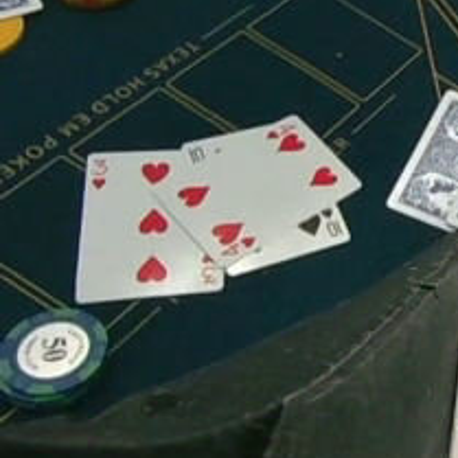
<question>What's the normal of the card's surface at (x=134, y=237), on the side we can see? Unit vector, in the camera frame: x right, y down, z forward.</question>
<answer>(-0.05, -0.51, -0.86)</answer>
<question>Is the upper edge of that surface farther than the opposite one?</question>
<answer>yes</answer>
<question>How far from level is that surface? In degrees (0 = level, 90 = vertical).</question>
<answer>1°</answer>
